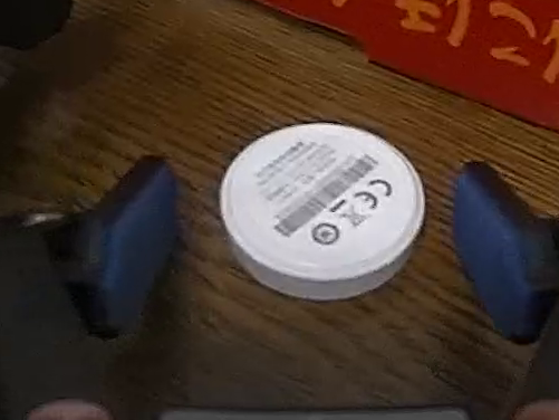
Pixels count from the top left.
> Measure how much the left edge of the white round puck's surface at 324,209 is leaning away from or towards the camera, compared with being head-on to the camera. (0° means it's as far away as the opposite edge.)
0°
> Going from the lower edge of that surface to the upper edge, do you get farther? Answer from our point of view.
yes
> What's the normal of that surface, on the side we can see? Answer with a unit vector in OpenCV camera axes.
(-0.04, -0.55, -0.83)
